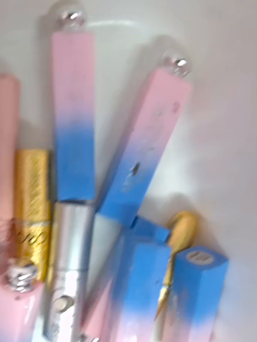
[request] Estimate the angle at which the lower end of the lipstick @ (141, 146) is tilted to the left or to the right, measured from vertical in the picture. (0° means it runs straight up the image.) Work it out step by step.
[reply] Ends: lower (114, 221); upper (176, 55)
Result: 21° left
